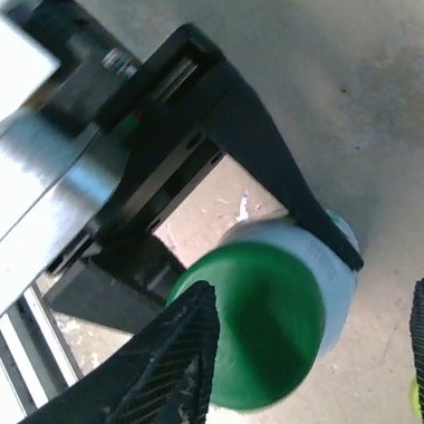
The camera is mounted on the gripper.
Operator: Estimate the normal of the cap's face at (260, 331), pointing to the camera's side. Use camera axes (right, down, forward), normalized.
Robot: [-0.31, 0.00, -0.95]
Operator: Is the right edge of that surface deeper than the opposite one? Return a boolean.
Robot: false
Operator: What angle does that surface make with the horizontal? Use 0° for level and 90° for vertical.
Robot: 4 degrees
